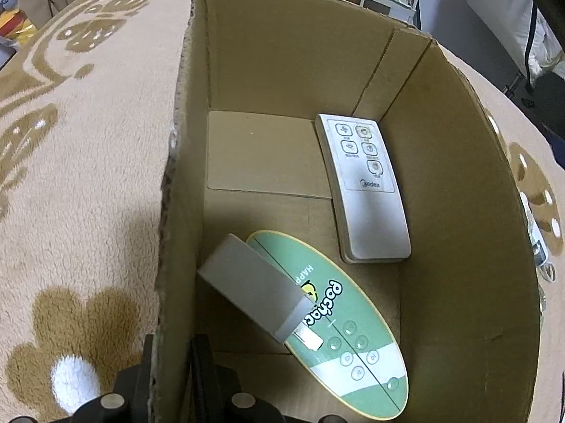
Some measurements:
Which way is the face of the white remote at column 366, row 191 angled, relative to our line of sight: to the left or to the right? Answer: right
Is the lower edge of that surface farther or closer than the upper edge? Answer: closer
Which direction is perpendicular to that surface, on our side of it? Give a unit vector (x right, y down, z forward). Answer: [0.20, -0.35, -0.92]
